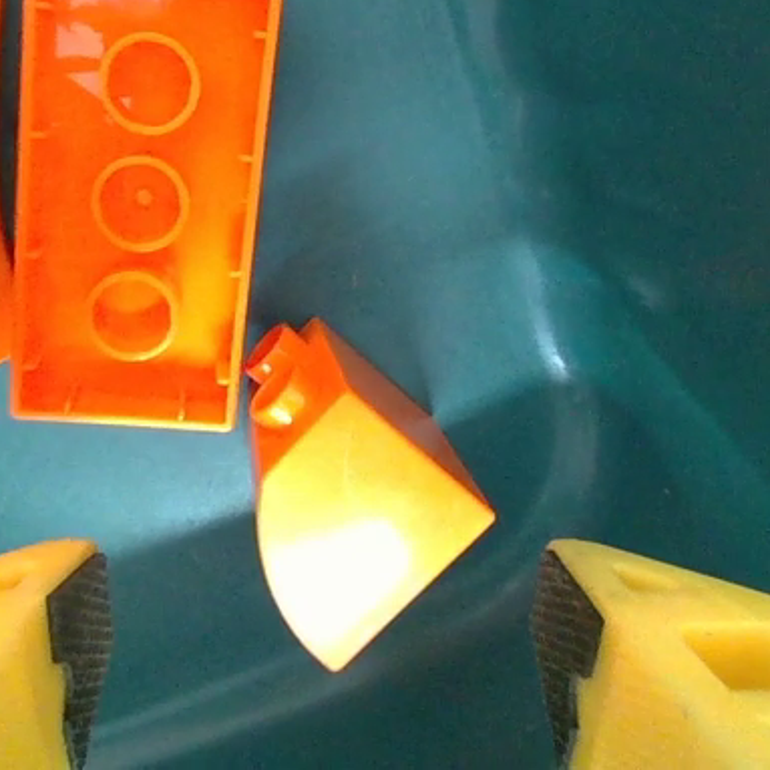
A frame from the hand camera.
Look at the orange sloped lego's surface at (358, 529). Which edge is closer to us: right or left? Left.
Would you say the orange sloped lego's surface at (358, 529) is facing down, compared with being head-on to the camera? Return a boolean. True
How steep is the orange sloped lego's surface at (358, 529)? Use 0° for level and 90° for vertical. 4 degrees.
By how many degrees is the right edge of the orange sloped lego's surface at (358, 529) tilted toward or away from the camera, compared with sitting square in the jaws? Away by 5 degrees.
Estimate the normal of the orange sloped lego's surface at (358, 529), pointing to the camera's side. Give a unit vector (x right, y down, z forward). [0.17, 0.32, -0.93]
